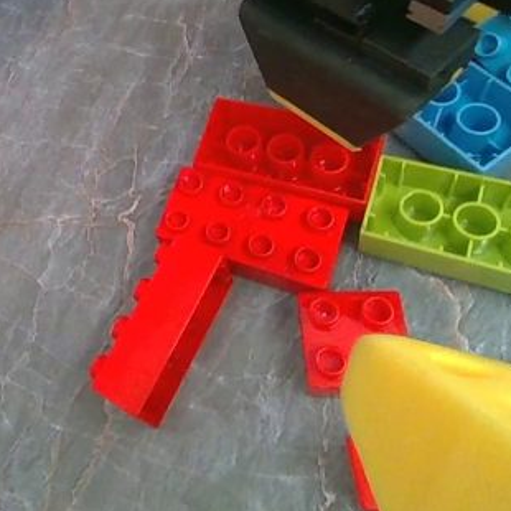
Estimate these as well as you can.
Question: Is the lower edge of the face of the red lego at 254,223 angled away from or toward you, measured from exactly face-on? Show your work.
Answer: Normal (right, down, forward): [-0.05, -0.31, -0.95]
Result: Toward me

